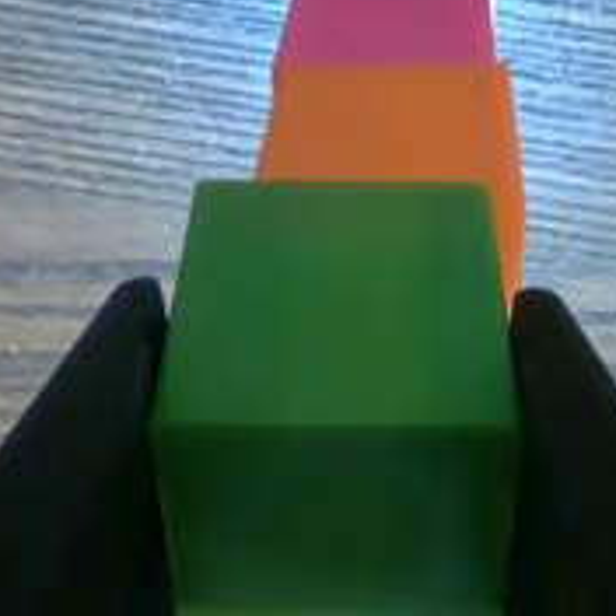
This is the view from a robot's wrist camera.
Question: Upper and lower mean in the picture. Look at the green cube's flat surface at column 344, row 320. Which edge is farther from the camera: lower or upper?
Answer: Upper

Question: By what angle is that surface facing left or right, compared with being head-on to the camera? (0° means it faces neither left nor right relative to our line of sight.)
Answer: 2 deg left

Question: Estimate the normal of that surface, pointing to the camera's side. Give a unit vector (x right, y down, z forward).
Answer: (-0.05, -0.59, -0.80)

